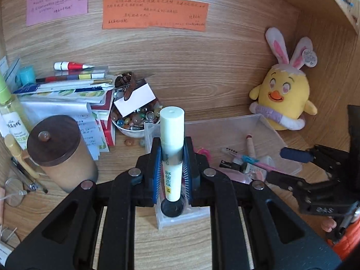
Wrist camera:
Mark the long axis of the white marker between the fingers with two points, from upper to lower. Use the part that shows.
<172, 106> and <173, 201>
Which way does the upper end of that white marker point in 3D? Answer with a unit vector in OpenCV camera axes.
x=0.01, y=-0.83, z=-0.56
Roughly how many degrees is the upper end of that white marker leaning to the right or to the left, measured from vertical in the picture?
1° left
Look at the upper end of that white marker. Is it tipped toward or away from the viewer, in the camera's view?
Toward
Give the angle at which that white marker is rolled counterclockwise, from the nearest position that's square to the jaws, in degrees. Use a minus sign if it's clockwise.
1
